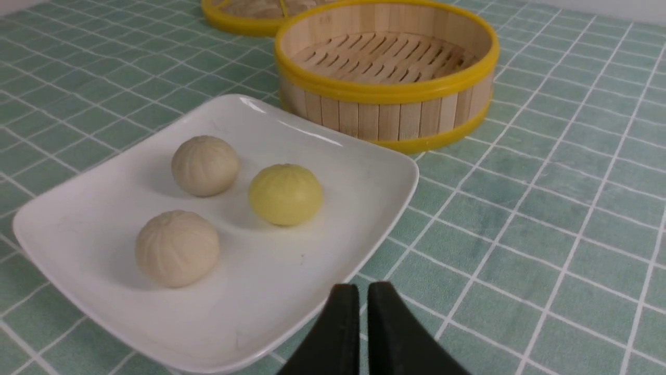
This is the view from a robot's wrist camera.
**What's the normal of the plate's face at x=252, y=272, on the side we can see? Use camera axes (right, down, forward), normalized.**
(-0.05, -0.76, -0.64)

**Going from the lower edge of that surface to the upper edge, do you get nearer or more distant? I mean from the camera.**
More distant.

